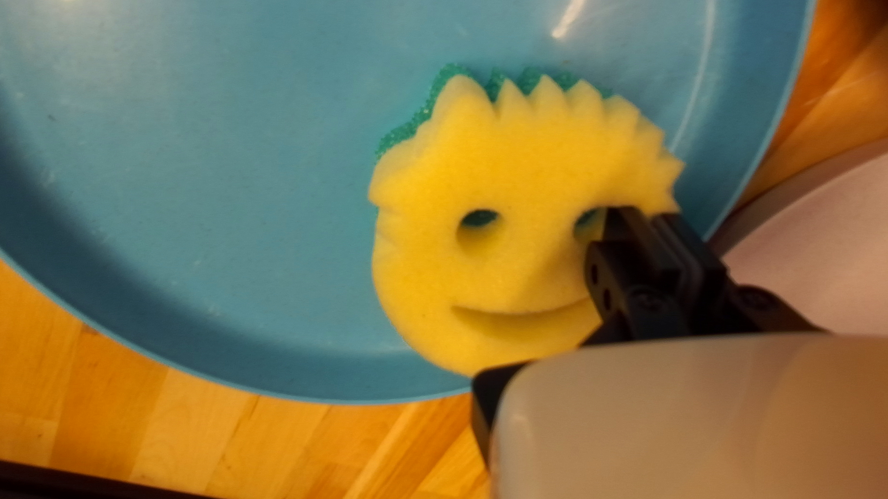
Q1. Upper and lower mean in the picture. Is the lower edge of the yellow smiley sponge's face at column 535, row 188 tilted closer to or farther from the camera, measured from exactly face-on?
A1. farther from the camera

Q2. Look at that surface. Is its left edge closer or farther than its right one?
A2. closer

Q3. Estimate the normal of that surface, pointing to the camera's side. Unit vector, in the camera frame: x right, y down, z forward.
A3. [0.13, 0.47, -0.87]

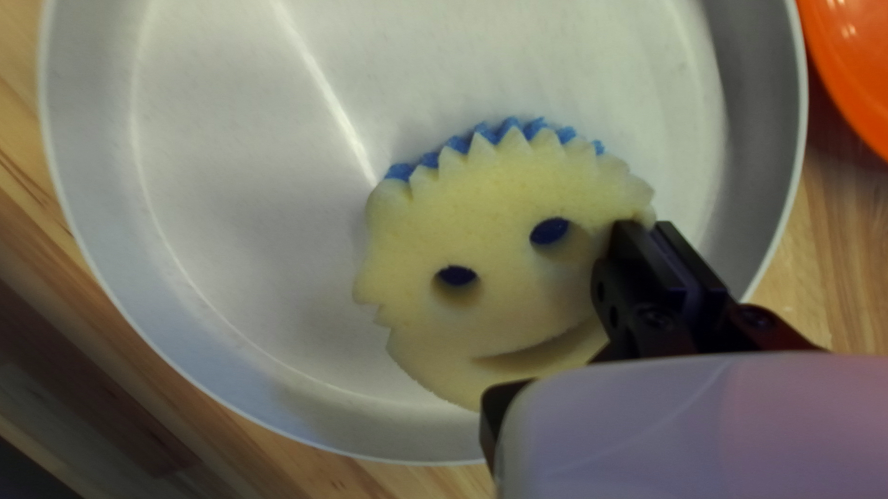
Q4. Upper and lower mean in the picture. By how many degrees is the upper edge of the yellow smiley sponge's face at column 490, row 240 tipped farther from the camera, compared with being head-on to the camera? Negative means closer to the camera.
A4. -26

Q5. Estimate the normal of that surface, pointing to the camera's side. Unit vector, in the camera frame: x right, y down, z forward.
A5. [-0.05, 0.45, -0.89]

